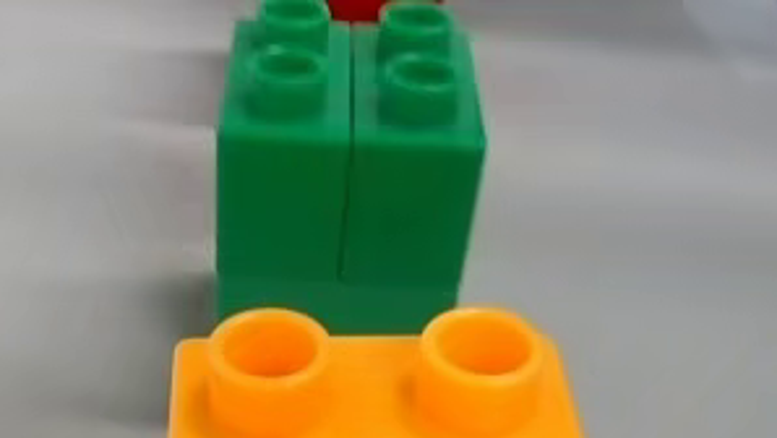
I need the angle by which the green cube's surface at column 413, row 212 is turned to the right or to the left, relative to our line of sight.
7° right.
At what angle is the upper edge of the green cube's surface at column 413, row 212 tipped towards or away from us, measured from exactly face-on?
25° towards.
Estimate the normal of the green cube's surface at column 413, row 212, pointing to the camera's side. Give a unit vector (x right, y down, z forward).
(0.09, 0.42, -0.90)
